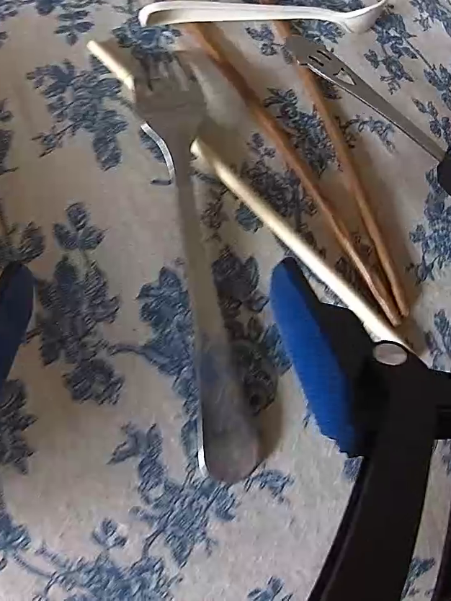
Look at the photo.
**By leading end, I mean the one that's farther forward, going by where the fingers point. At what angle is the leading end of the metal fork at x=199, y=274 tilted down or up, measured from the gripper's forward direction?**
up by 44 degrees

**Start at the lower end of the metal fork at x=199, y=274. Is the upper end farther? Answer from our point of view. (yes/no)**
yes

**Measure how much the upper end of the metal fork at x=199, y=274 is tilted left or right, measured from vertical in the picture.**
left by 10 degrees

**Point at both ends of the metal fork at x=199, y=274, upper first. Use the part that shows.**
x=160, y=64 and x=234, y=482

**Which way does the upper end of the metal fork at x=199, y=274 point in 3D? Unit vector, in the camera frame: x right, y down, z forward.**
x=-0.19, y=-0.96, z=0.18

